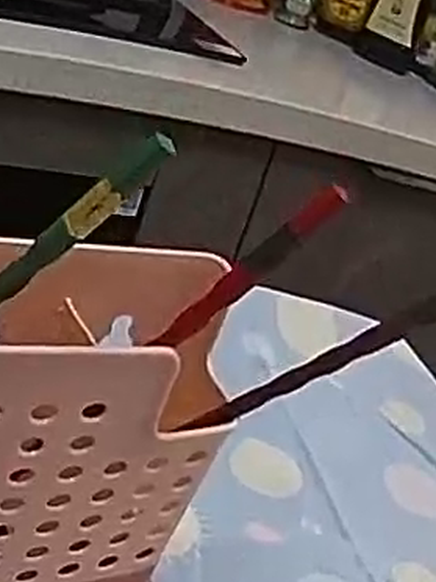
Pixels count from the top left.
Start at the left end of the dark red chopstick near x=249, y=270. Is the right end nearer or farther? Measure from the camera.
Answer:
Nearer
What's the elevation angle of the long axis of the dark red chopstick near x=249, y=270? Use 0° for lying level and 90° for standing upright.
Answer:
62°
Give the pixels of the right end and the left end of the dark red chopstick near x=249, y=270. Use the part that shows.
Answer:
x=344, y=188 and x=154, y=352
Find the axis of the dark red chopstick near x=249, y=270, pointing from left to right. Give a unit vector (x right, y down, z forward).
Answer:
[0.74, -0.64, -0.22]
